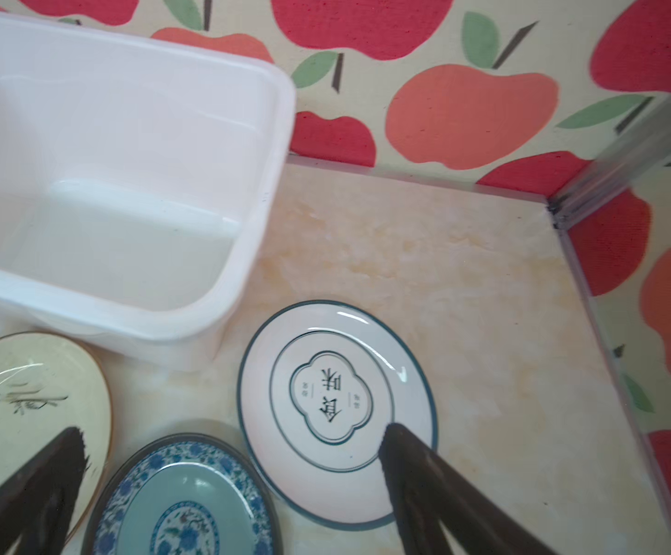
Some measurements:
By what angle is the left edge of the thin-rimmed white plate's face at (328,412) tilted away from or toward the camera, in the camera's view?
toward the camera by 17°

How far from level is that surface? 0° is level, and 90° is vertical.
1°

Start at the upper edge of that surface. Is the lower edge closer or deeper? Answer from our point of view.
closer

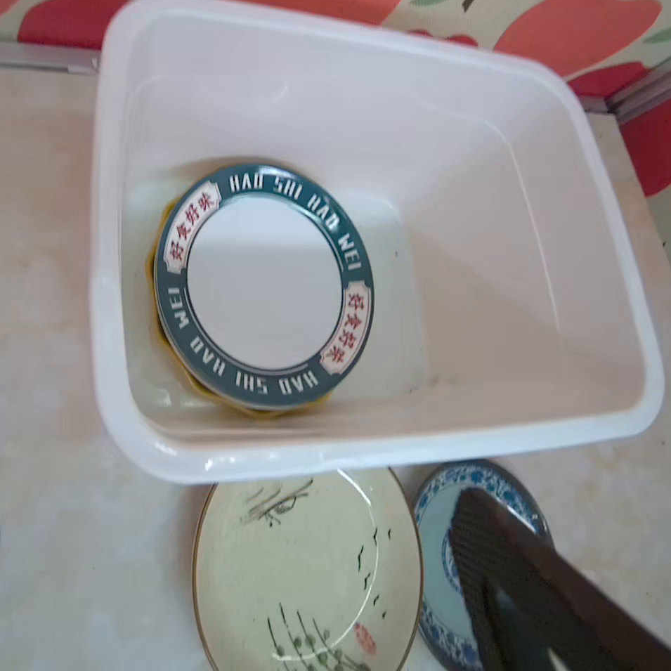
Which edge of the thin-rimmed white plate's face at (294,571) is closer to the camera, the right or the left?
the left edge

